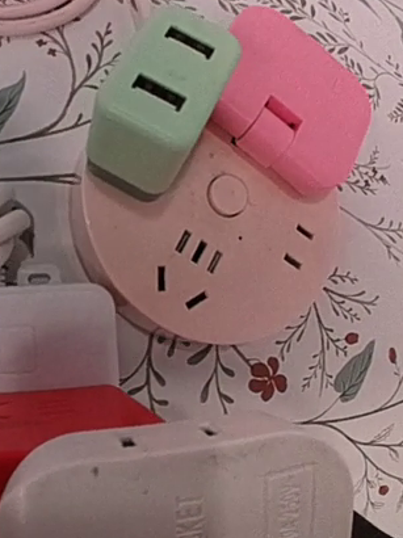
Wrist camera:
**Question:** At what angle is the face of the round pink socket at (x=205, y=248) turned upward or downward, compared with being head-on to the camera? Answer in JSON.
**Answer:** {"direction": "up", "degrees": 7}

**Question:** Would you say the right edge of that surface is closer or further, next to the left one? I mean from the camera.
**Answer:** further

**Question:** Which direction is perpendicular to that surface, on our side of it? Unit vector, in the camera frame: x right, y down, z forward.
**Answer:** x=0.38, y=-0.07, z=-0.92

